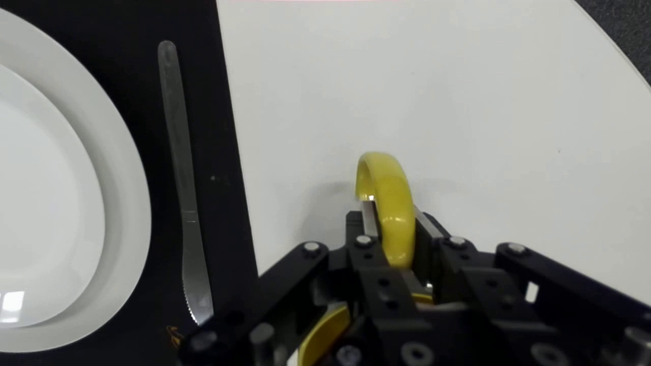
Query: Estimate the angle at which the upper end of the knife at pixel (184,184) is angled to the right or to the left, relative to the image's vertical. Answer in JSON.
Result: {"direction": "left", "degrees": 7}
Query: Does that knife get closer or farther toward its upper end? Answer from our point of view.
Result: closer
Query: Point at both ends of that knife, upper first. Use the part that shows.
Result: (167,40) and (201,325)
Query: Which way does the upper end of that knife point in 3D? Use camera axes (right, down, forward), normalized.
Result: x=-0.01, y=-0.97, z=-0.26
